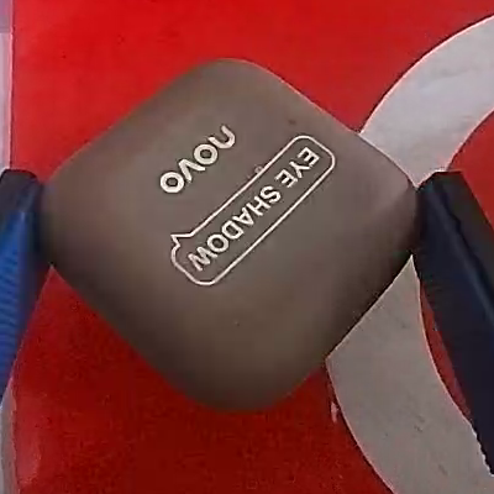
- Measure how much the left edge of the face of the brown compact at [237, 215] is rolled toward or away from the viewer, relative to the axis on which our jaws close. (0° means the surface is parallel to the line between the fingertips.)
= 4 deg toward.
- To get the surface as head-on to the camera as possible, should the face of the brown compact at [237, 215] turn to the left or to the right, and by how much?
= Turn it 6 deg left.
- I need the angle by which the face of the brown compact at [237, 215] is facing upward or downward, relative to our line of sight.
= 26 deg up.
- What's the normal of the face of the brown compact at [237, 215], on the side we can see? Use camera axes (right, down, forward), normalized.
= [0.11, -0.41, -0.91]
